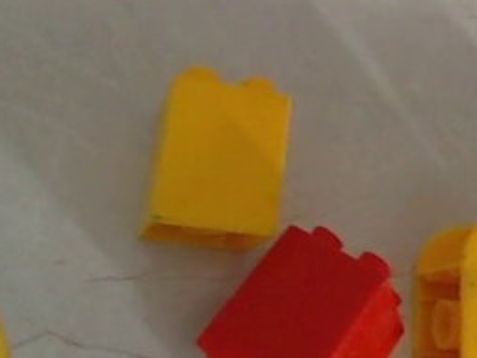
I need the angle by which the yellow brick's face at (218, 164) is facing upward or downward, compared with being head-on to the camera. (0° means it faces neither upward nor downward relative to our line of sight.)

13° upward.

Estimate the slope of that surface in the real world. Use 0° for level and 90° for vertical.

1°.

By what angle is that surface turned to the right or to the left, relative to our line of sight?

11° to the right.

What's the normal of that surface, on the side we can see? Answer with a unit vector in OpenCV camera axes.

x=0.20, y=-0.21, z=-0.96

